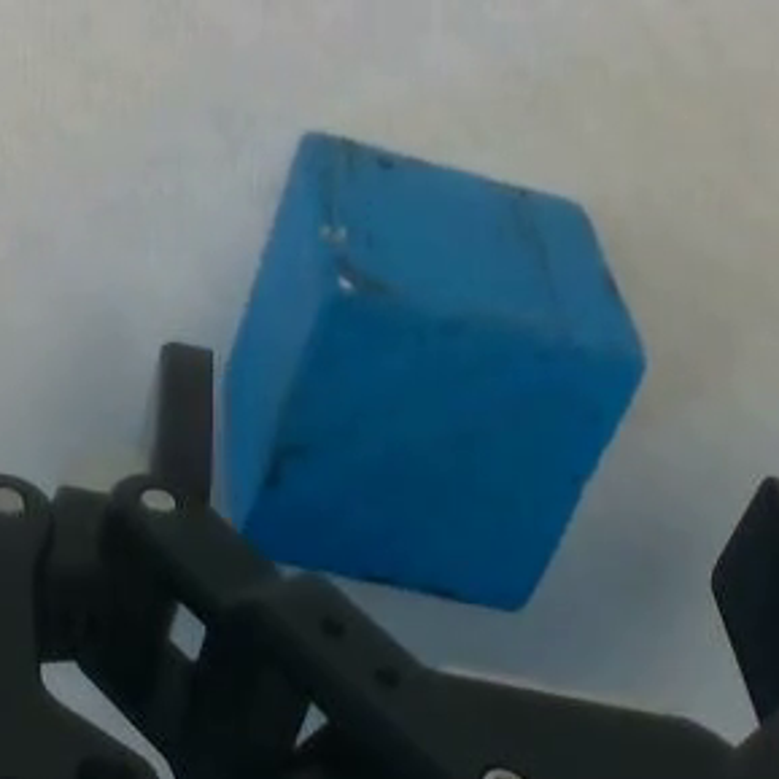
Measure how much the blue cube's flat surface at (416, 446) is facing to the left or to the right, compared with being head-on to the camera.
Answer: 9 deg to the right
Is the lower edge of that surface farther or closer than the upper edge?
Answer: farther
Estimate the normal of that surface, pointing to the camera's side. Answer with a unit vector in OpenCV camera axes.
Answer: (0.11, 0.54, -0.83)
